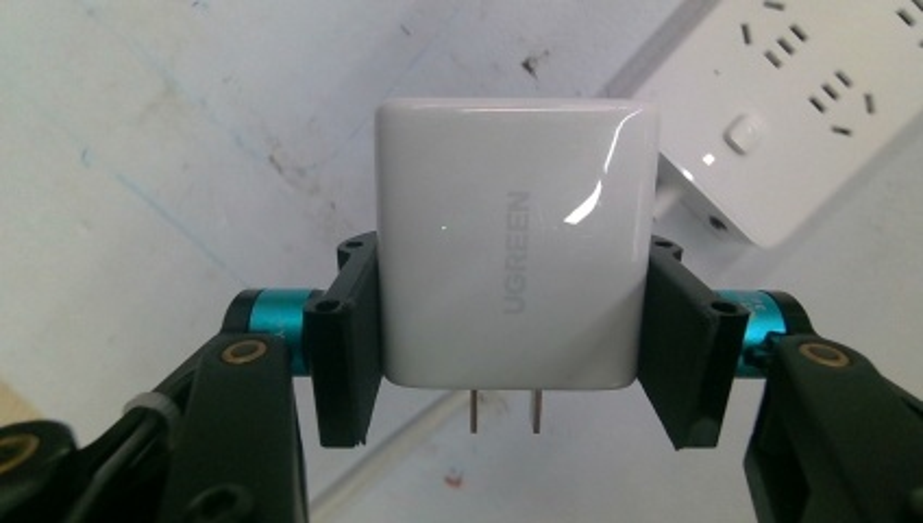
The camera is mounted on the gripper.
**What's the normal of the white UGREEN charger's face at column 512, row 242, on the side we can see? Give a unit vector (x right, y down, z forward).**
x=-0.03, y=0.24, z=-0.97

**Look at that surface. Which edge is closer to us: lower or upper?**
the upper edge

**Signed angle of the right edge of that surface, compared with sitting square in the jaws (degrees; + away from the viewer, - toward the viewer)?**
-2

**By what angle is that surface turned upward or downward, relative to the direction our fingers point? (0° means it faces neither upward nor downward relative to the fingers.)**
upward by 4°

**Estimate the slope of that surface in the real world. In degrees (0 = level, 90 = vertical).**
5°

